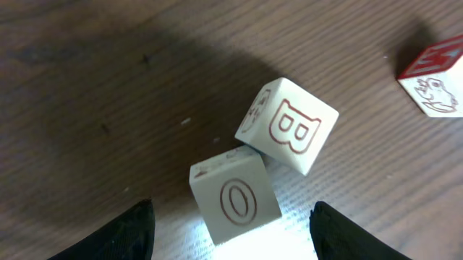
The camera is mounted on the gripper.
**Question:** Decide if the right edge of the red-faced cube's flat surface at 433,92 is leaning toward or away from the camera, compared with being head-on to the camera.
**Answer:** toward

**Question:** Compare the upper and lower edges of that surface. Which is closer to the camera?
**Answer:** upper

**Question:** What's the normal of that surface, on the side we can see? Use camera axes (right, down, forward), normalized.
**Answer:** [-0.71, 0.70, -0.04]

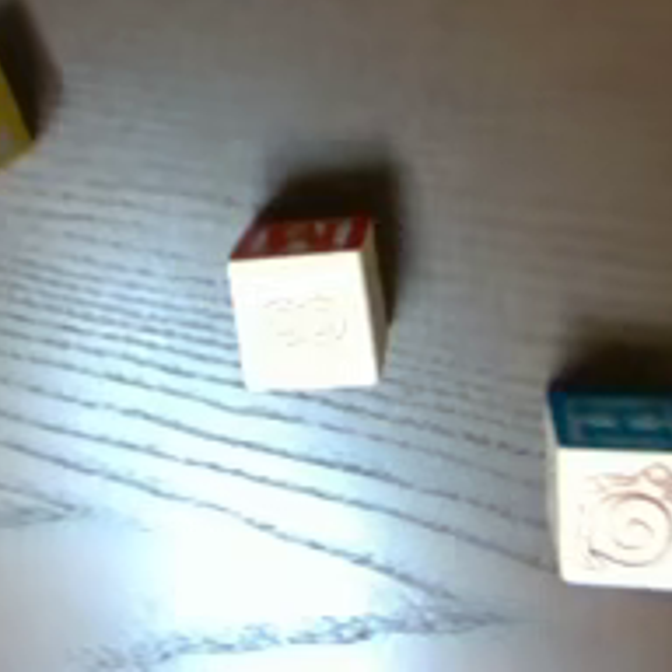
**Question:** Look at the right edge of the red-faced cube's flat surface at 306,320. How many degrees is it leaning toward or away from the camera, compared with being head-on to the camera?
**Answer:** 6 deg toward

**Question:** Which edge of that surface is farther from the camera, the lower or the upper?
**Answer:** lower

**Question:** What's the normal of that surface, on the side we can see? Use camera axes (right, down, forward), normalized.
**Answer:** [-0.08, 0.36, -0.93]

